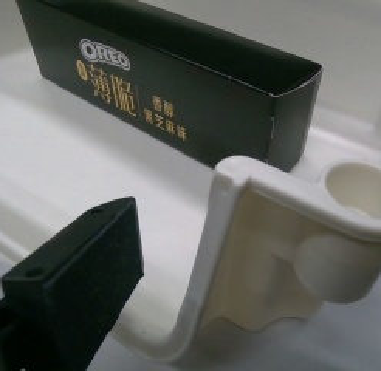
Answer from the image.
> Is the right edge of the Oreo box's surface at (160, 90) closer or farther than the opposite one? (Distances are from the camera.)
Closer.
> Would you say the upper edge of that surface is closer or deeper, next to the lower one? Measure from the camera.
Closer.
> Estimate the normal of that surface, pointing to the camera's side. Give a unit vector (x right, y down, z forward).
x=-0.67, y=0.51, z=-0.54
